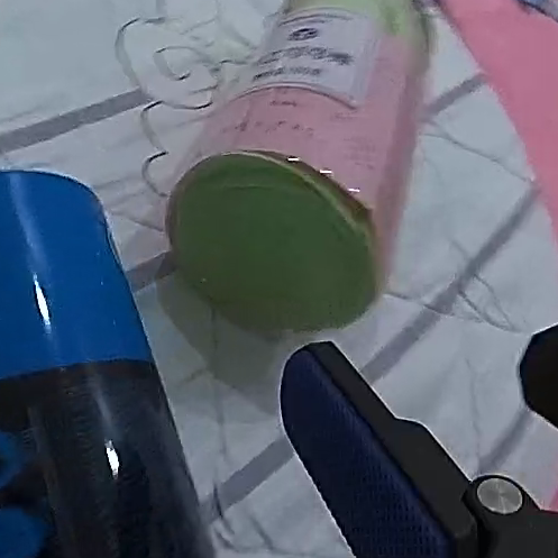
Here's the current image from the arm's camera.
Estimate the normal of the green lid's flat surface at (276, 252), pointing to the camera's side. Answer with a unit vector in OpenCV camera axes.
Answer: (-0.31, 0.69, -0.66)
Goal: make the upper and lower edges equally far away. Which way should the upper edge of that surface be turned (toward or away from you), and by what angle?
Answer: Turn it away from me by 44°.
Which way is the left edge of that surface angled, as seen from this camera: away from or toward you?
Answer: Away.
